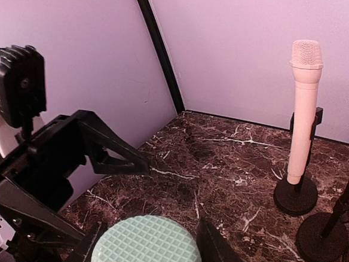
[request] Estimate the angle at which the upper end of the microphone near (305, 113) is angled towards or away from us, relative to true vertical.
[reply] 7° away
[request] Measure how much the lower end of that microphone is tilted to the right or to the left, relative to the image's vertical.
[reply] 6° left
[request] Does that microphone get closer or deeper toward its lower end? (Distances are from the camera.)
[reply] deeper
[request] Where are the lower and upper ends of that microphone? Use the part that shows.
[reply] (292, 184) and (306, 40)
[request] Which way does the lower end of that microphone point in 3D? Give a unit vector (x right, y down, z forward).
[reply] (0.18, 0.86, 0.47)
